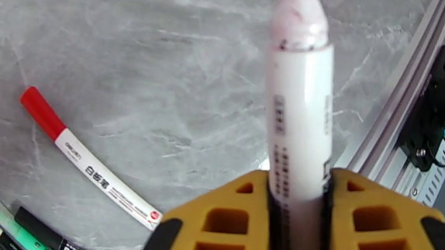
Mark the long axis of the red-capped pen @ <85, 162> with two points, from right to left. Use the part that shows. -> <157, 223> and <24, 91>
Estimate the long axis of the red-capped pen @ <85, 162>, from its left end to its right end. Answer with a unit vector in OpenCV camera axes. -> (0.72, 0.65, 0.24)
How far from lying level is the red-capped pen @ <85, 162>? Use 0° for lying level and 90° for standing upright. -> 1°
